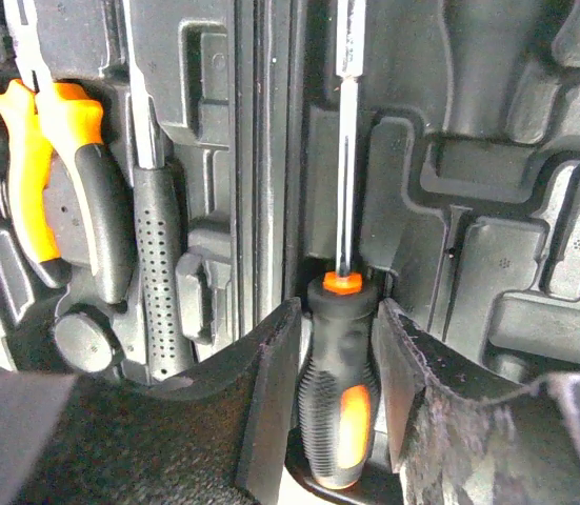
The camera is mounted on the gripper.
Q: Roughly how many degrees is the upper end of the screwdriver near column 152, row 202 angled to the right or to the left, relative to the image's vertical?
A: 6 deg to the left
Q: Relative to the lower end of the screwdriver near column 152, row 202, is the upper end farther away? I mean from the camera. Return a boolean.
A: False
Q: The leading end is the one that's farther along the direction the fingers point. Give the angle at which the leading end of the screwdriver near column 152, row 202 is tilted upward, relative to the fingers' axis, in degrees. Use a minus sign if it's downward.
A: 62
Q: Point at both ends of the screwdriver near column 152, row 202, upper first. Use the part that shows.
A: column 132, row 0 and column 171, row 378
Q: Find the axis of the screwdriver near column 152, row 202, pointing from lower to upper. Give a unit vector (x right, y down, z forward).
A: [0.02, -0.93, -0.37]
